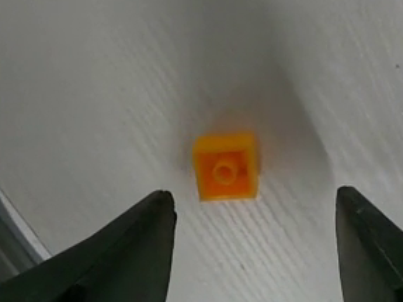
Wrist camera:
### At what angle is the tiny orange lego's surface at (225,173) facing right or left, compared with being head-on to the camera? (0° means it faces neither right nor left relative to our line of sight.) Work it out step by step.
Normal (right, down, forward): x=-0.13, y=0.32, z=-0.94
Result: Left by 6 deg.

